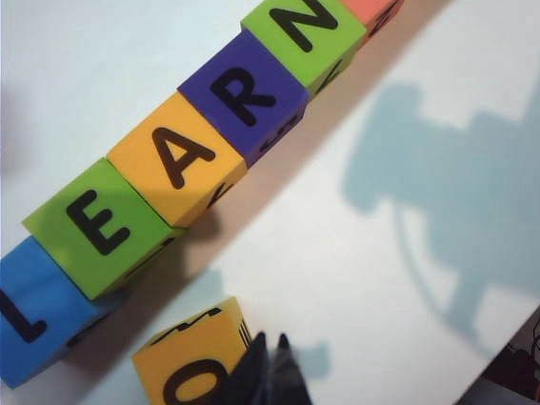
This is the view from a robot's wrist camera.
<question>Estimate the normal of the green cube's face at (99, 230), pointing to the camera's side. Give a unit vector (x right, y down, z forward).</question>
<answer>(0.05, -0.07, -1.00)</answer>
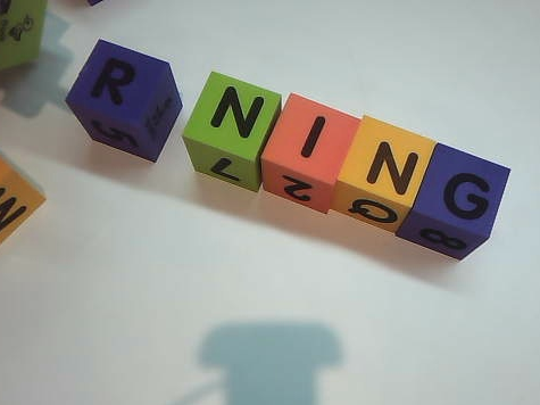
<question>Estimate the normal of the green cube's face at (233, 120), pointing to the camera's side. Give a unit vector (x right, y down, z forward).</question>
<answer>(-0.01, -0.37, -0.93)</answer>
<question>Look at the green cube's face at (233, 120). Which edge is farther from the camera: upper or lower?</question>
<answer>upper</answer>
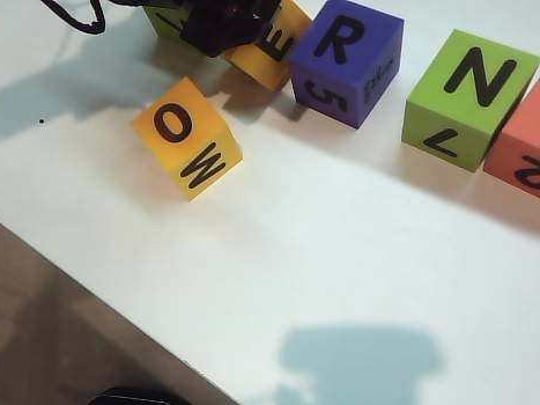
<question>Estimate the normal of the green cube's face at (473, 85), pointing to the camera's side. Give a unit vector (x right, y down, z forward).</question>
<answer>(-0.17, -0.36, -0.92)</answer>
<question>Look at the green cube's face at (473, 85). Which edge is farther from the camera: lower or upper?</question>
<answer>upper</answer>
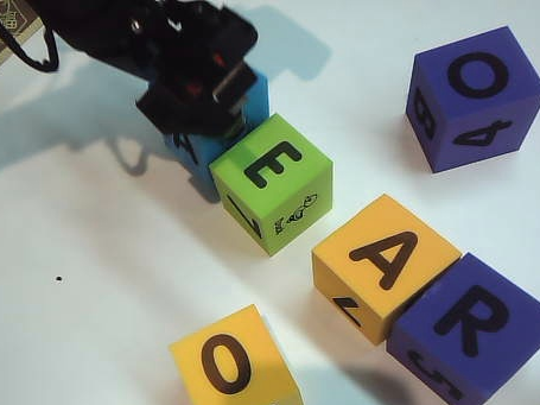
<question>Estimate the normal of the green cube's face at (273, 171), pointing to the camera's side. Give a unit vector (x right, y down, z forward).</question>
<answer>(-0.10, -0.47, -0.87)</answer>
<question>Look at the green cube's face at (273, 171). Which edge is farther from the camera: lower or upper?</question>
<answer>upper</answer>
